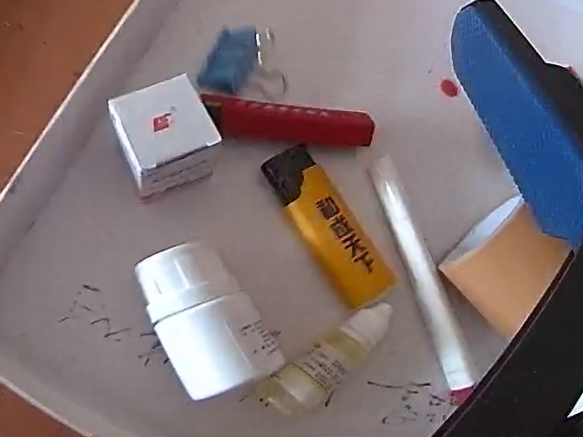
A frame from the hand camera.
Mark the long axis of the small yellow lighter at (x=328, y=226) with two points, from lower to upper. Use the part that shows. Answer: (x=378, y=298) and (x=279, y=152)
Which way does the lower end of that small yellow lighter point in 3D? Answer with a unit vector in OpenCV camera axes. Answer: x=0.52, y=0.85, z=-0.06
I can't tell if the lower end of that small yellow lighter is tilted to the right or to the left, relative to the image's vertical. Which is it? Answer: right
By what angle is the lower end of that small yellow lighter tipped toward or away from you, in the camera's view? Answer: toward by 1 deg
